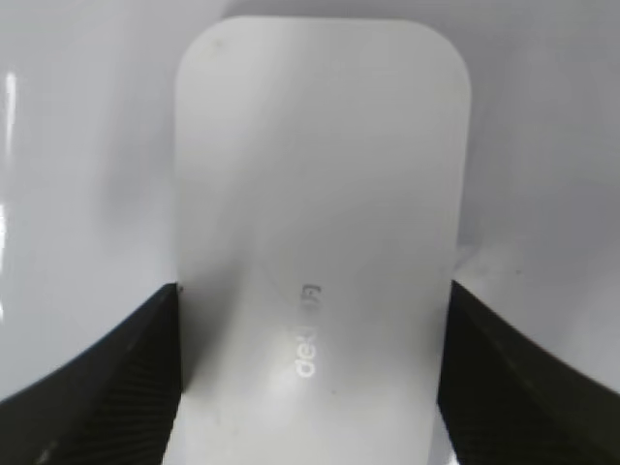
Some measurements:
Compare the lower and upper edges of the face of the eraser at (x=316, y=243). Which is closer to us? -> The upper edge
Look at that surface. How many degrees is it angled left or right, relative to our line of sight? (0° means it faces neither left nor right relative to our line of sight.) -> 4° left
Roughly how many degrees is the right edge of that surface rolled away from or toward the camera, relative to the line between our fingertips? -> 6° toward the camera
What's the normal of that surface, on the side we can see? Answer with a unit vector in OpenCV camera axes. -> (-0.07, 0.24, -0.97)
